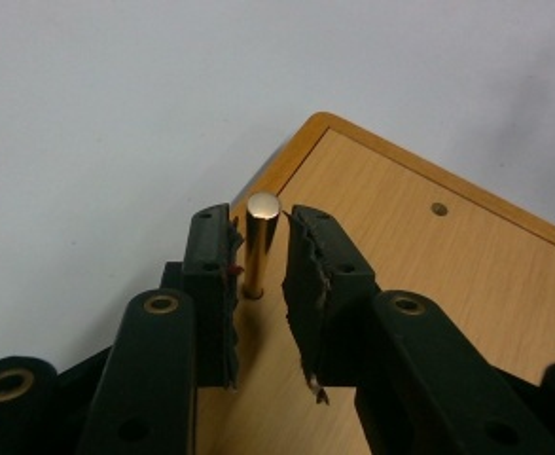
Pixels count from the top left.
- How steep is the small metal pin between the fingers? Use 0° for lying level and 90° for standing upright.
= 79°
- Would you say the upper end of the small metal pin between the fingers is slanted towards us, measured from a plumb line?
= no
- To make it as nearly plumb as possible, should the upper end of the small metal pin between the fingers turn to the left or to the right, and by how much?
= turn it 6° right
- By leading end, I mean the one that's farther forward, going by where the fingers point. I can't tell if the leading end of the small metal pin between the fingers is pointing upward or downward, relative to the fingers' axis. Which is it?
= down
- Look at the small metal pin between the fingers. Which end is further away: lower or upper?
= lower
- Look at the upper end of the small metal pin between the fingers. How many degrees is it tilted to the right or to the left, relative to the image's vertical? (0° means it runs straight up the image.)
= 9° right
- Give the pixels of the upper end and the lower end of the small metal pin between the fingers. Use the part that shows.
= (266, 192) and (249, 299)
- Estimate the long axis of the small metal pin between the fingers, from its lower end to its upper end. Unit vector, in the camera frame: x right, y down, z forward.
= (0.14, -0.68, -0.72)
